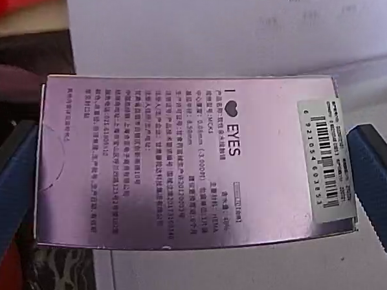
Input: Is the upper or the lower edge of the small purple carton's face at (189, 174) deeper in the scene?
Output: upper
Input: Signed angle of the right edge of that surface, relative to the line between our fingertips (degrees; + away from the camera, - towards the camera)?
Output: 5
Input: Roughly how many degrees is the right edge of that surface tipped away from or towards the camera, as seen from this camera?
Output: 5° away
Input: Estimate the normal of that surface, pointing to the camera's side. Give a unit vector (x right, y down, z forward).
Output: (0.10, -0.22, -0.97)
